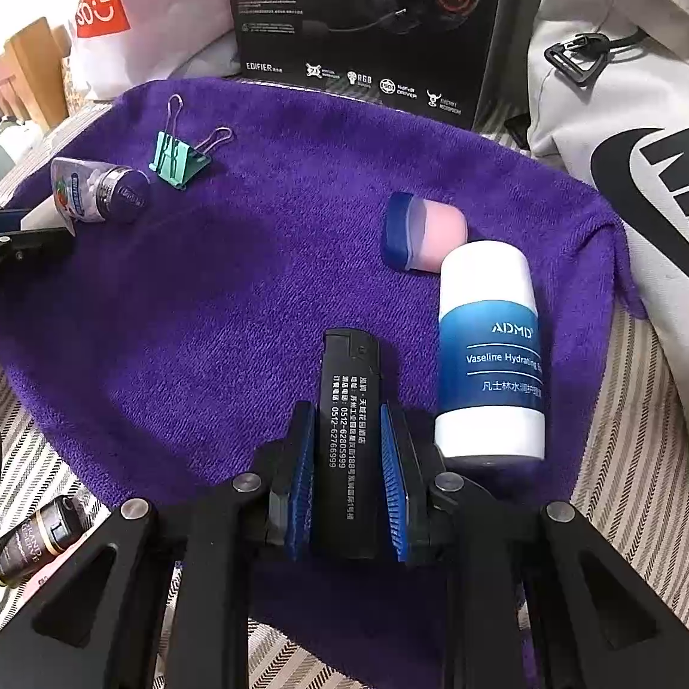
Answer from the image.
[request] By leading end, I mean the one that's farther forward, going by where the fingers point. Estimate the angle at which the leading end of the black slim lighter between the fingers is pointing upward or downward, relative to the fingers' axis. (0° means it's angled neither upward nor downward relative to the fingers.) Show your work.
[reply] Ends: upper 355,328; lower 342,558
Axis, lower to upper (right, down, forward): (0.06, -0.88, 0.47)
Fingers: (0.01, -0.33, 0.95)
Result: up by 43 deg
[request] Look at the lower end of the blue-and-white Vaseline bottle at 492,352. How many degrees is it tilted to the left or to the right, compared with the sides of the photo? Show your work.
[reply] Ends: lower 489,465; upper 486,240
Result: right by 1 deg
